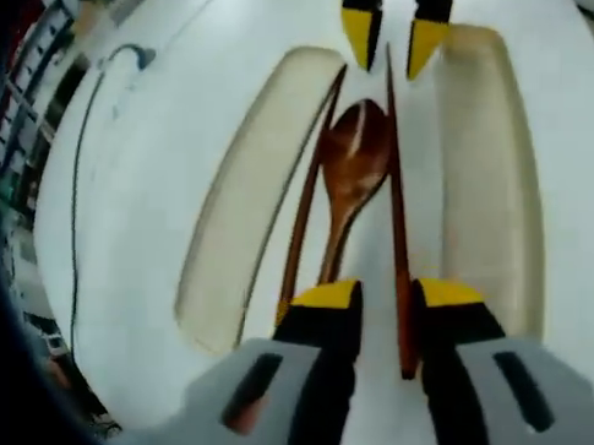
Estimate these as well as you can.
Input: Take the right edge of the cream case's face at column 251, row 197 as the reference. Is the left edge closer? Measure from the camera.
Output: Nope
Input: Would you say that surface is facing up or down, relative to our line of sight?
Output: Up
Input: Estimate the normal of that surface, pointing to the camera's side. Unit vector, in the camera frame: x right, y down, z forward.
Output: [-0.35, -0.19, -0.92]
